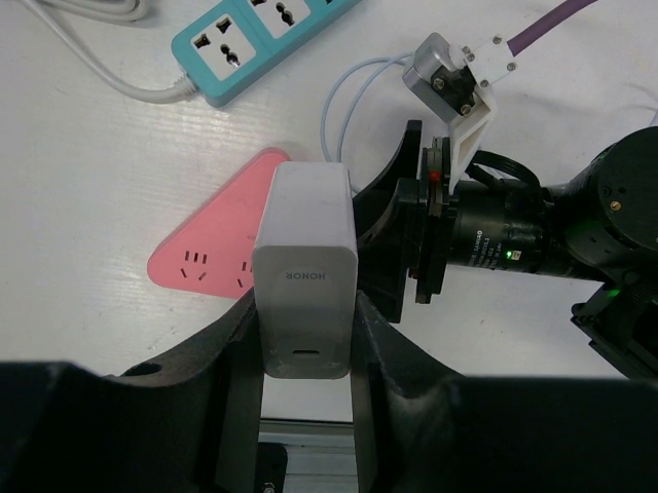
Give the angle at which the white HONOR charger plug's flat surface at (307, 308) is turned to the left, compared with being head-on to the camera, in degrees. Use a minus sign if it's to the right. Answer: 0
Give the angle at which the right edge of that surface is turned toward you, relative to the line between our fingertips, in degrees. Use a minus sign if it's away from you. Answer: -3
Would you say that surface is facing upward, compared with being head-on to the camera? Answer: no
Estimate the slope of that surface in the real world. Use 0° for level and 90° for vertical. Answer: 26°
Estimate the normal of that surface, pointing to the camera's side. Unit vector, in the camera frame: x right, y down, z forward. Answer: (0.04, 0.56, -0.83)
